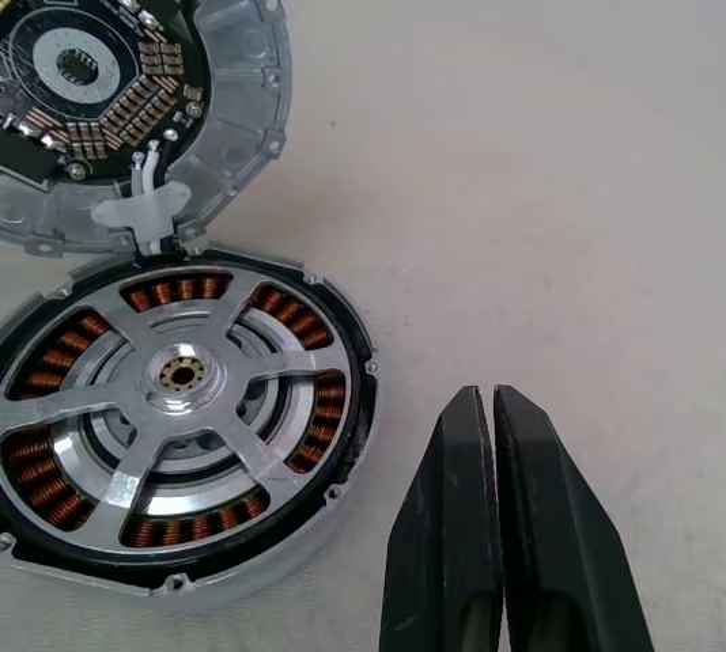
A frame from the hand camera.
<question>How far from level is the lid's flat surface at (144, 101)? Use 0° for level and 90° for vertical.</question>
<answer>74°</answer>
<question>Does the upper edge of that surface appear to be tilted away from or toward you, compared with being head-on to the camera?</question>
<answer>Toward me</answer>
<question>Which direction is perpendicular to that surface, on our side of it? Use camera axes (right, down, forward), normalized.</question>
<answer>[0.33, 0.58, -0.74]</answer>
